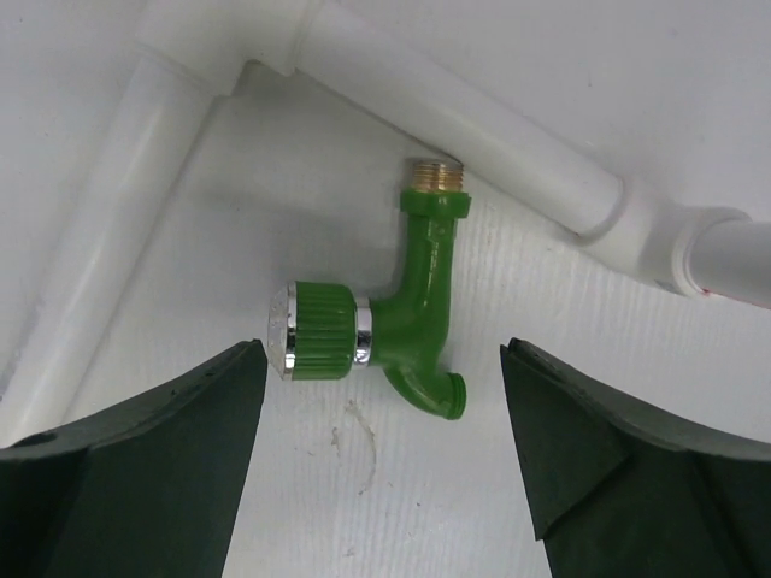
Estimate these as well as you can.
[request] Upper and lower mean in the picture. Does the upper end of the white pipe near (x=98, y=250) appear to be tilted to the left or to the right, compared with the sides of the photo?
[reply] right
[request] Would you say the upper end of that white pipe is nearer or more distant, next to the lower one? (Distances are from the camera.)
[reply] nearer
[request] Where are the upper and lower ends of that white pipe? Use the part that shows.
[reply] (x=171, y=70) and (x=19, y=447)
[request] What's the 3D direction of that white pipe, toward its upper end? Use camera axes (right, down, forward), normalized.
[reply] x=0.49, y=-0.85, z=-0.22
